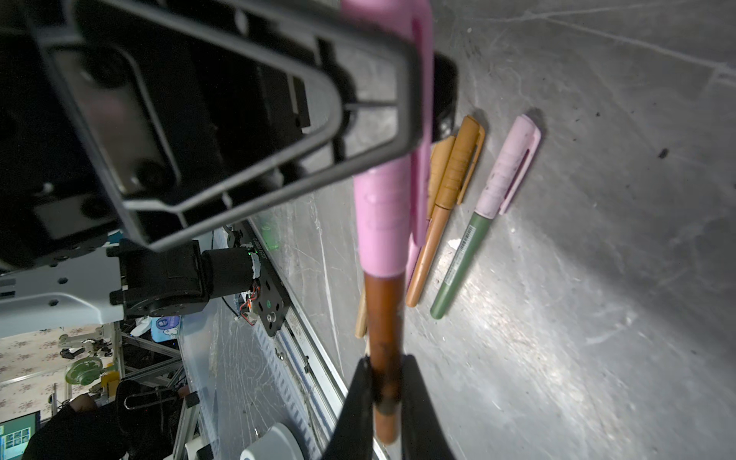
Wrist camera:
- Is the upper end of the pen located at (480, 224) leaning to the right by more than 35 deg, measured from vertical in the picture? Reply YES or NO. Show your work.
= Ends: upper (534, 118); lower (433, 317)
Result: NO
